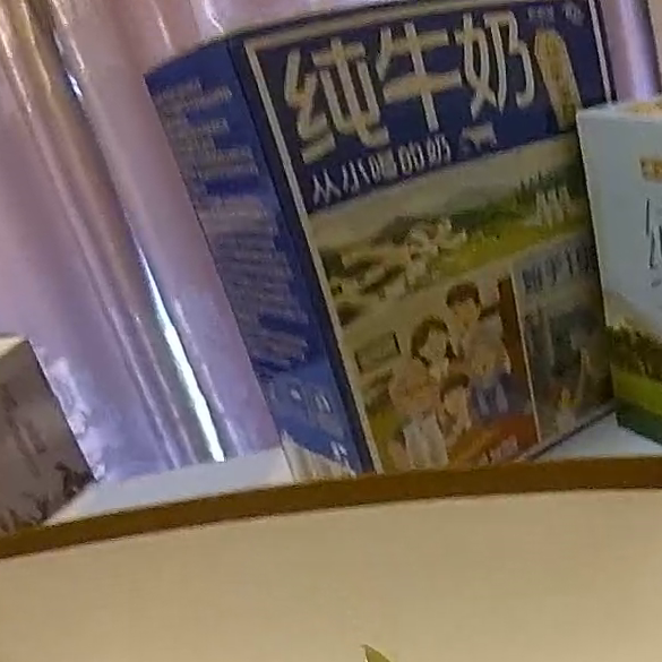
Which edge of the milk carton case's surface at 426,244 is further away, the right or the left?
Right.

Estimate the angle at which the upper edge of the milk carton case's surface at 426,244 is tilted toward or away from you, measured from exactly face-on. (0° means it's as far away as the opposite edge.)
6 degrees toward.

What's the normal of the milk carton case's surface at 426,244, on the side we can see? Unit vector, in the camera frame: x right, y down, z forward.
x=0.53, y=0.15, z=-0.83

